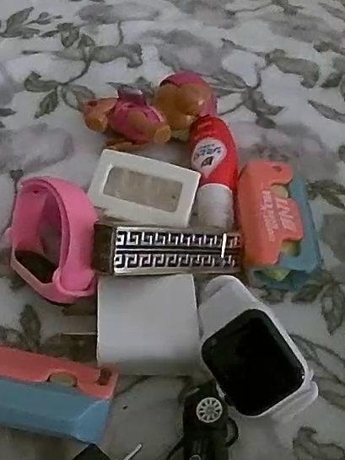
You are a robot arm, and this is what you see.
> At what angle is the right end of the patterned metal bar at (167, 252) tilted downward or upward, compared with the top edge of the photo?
Down by 2 deg
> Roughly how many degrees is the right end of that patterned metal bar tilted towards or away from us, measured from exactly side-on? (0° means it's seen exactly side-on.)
Away by 43 deg
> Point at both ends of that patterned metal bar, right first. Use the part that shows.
(242, 255) and (93, 250)
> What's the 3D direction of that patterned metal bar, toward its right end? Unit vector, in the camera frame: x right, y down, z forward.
(0.73, 0.04, 0.68)
